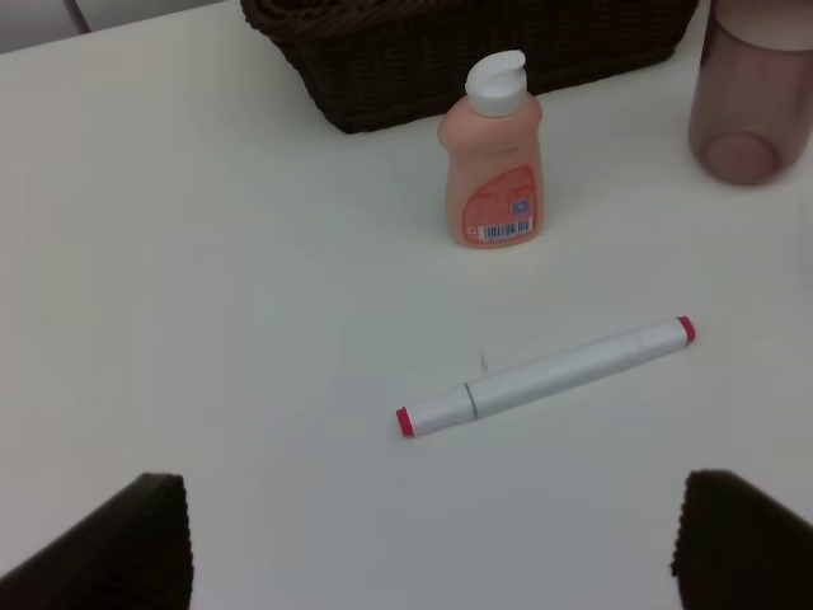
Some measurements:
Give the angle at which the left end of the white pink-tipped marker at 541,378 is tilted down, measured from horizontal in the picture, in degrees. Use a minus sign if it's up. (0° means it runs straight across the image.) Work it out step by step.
Ends: left 399,426; right 693,327
Result: 19
